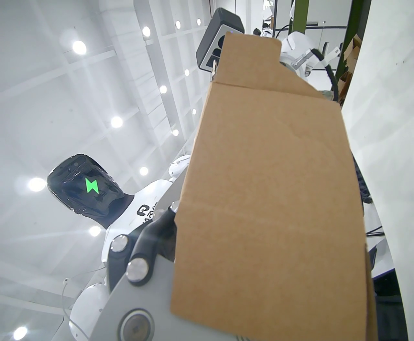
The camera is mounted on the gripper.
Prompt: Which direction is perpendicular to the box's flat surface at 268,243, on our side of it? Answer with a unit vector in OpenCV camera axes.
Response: (-0.04, -0.36, -0.93)

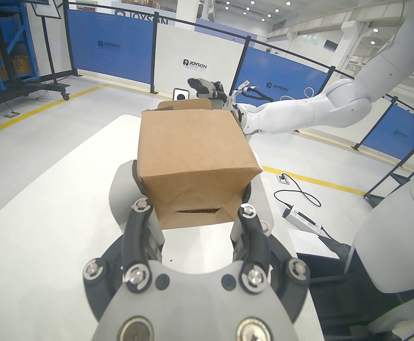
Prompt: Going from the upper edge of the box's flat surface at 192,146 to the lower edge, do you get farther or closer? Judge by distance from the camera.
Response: Closer.

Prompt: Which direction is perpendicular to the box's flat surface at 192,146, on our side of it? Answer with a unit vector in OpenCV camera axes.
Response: (0.07, -0.59, -0.81)

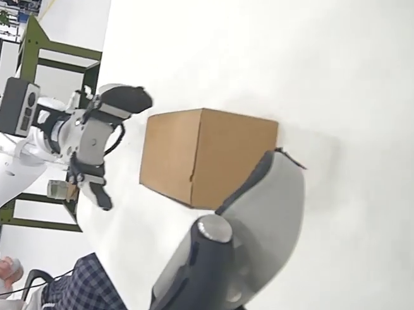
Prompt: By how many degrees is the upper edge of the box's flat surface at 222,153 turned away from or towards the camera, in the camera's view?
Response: Towards by 2 deg.

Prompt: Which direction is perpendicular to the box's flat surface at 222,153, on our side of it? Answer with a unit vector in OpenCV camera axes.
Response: (0.45, 0.04, -0.89)

